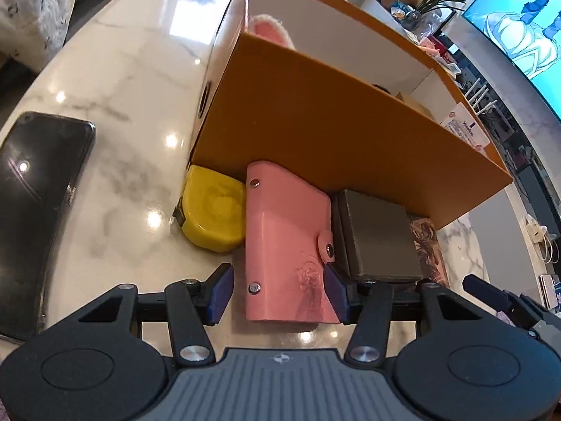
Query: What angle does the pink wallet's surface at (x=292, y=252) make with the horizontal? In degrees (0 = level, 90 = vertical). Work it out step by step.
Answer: Normal (right, down, forward): x=0.65, y=-0.36, z=-0.67
Up: x=0.43, y=-0.46, z=-0.77
Result: 15 degrees
